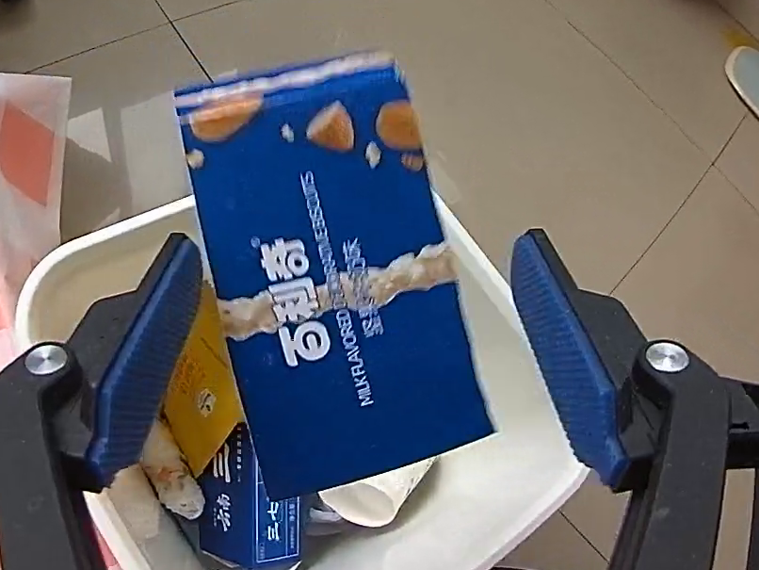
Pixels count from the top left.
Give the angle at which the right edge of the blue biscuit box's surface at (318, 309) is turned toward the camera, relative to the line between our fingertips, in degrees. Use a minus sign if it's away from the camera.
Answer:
-7
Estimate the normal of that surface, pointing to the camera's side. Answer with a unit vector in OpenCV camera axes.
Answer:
[0.17, -0.01, -0.99]
